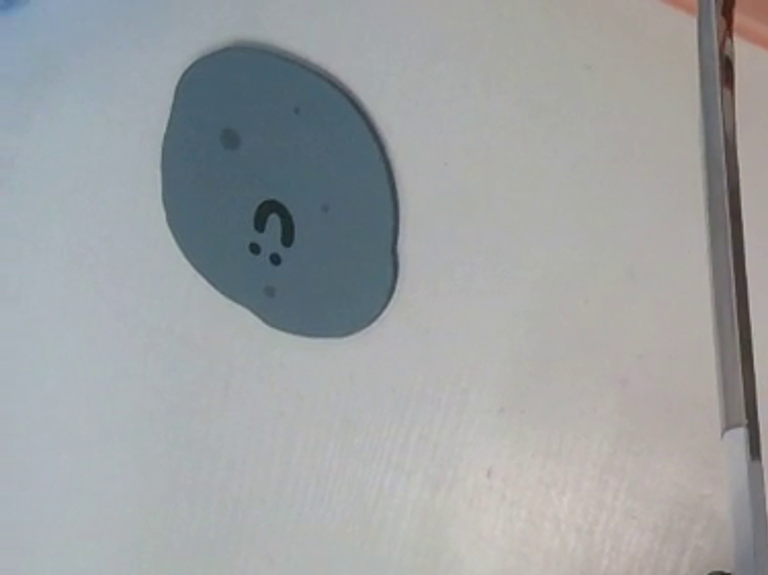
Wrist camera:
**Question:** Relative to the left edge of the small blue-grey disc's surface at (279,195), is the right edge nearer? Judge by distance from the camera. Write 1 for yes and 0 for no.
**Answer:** 1

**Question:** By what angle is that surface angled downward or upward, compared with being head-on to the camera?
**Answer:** Down by 4°

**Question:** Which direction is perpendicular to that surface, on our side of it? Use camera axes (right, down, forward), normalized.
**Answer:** (-0.59, 0.12, -0.80)

